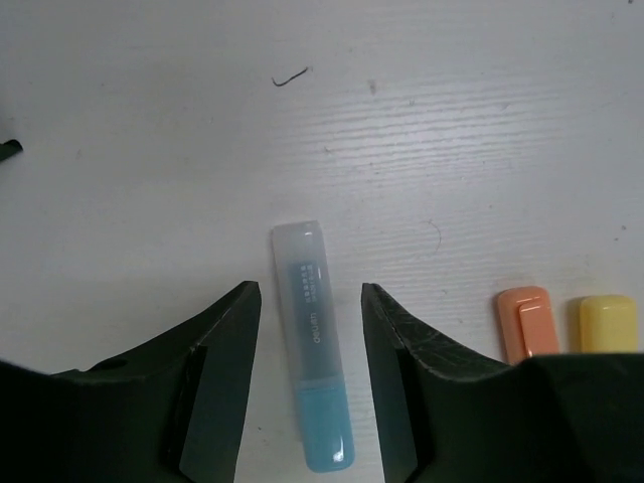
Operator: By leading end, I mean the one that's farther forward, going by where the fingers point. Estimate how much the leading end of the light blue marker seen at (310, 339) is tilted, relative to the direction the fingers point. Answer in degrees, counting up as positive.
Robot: 35
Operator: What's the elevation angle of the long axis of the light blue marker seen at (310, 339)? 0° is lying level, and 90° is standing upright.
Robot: 7°
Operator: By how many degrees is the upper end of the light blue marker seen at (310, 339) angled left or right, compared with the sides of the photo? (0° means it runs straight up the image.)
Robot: 8° left
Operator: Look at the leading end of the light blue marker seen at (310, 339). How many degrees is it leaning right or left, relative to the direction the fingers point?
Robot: 9° left
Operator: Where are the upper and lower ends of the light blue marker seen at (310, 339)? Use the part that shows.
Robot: (294, 222) and (328, 472)
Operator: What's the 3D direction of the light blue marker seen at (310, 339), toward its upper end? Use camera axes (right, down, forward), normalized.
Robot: x=-0.14, y=-0.99, z=0.09
